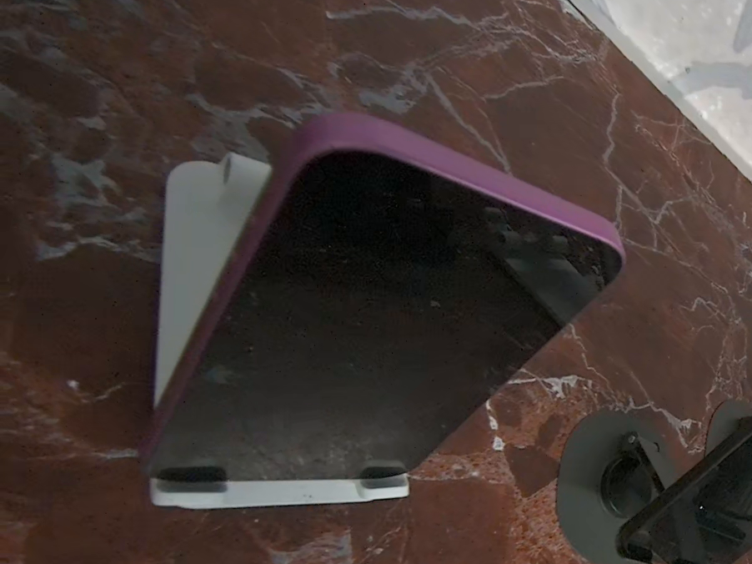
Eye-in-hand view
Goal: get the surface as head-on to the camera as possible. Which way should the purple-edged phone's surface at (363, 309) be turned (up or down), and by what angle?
turn it up by 56 degrees
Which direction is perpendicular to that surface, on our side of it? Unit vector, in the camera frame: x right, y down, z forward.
(0.05, 0.81, -0.58)
